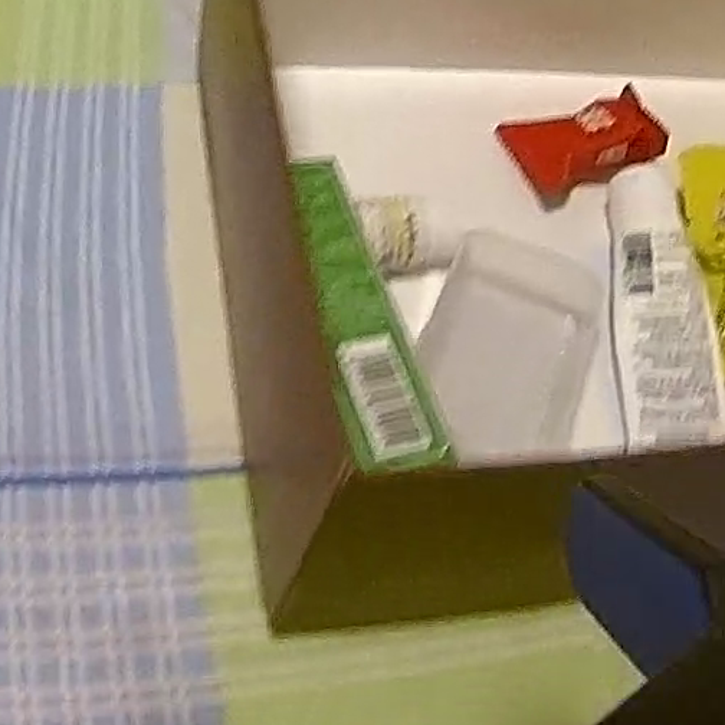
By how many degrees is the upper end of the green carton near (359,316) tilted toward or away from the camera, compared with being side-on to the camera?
away from the camera by 35 deg

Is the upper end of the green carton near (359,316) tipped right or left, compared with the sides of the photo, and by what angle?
left by 18 deg

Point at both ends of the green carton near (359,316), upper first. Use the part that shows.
(306,158) and (411,475)

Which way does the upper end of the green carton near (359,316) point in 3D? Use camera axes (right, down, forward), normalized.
(-0.26, -0.81, 0.52)

